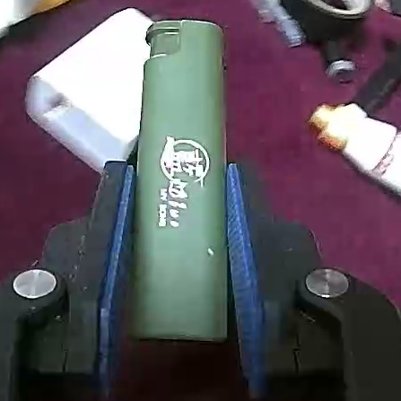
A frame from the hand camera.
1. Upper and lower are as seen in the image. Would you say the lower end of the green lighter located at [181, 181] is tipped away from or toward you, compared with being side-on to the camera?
toward
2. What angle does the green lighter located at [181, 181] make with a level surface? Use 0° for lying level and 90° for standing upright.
8°
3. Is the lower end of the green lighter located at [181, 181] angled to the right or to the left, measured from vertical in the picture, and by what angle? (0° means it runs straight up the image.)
left by 2°
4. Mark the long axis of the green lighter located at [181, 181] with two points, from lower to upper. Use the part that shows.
[175, 341] and [187, 20]
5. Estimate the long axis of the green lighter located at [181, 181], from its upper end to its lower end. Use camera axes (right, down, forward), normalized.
[-0.02, 0.93, -0.36]
